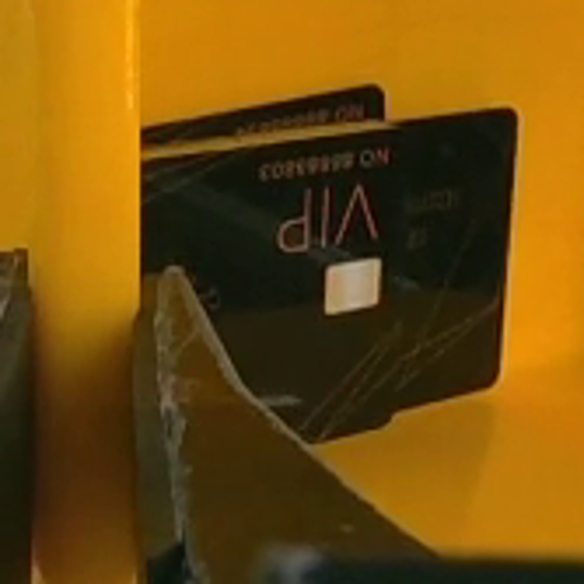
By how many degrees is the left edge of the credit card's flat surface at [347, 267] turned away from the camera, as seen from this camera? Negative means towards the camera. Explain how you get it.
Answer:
Normal (right, down, forward): [0.61, 0.28, -0.74]
Result: -41
